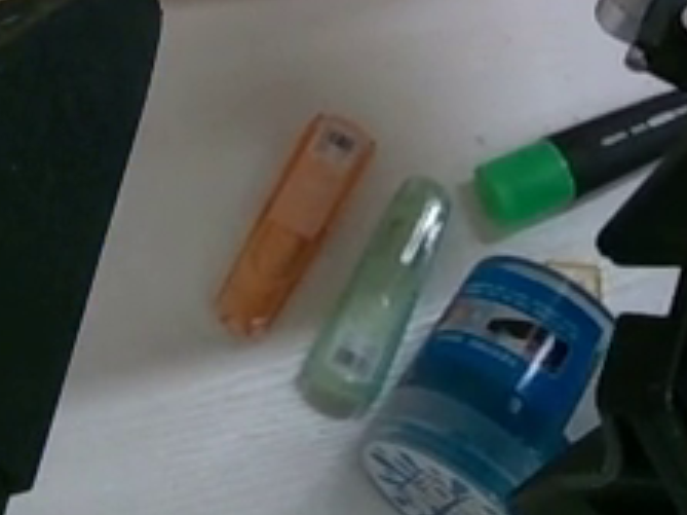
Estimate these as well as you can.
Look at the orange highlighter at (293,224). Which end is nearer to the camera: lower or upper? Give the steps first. Ends: upper (350,121); lower (232,332)
Axis, lower to upper (right, down, forward): [0.43, -0.83, 0.35]
Result: lower
